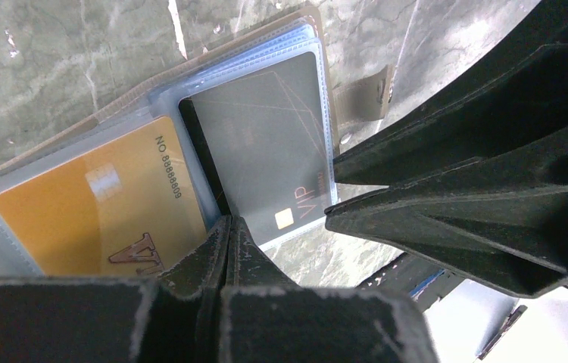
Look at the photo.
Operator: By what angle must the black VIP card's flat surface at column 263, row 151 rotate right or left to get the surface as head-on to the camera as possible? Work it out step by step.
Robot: Normal (right, down, forward): [0.53, 0.38, -0.75]
Result: turn it 31 deg left
